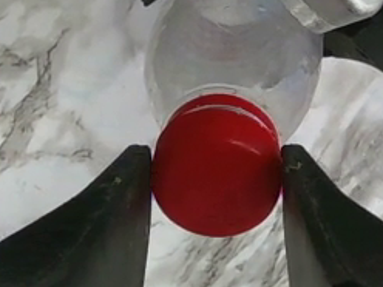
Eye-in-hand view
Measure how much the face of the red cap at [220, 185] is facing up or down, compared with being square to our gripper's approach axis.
up by 29°
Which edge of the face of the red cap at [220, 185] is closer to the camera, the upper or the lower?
upper
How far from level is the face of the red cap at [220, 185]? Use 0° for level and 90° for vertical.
27°
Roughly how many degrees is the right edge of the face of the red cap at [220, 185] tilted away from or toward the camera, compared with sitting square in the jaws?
away by 2°
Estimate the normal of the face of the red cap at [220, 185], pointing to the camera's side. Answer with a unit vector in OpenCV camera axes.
x=-0.04, y=0.45, z=-0.89
